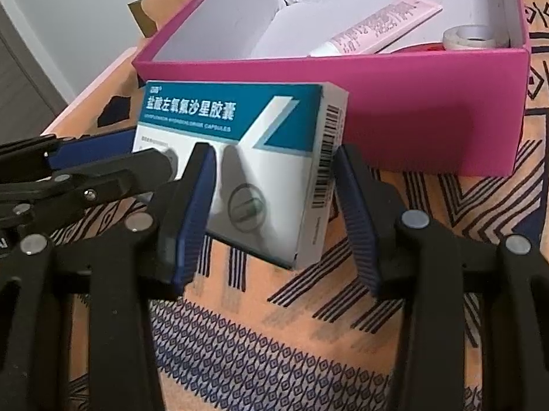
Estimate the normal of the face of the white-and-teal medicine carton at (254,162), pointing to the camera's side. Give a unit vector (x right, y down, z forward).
(-0.59, -0.01, -0.81)
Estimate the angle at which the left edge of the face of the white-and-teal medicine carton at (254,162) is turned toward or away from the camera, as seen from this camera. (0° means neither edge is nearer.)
39 degrees away
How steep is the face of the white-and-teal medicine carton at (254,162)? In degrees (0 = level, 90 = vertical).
33 degrees
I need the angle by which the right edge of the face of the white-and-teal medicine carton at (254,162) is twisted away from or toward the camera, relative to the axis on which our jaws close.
36 degrees toward
